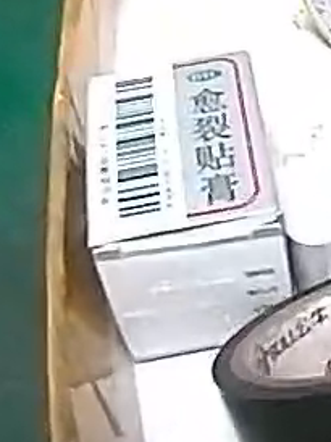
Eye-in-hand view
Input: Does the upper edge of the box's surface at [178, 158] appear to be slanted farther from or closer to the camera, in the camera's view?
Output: farther
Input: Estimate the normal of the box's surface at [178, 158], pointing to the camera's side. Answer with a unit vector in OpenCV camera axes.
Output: [-0.16, -0.67, -0.73]
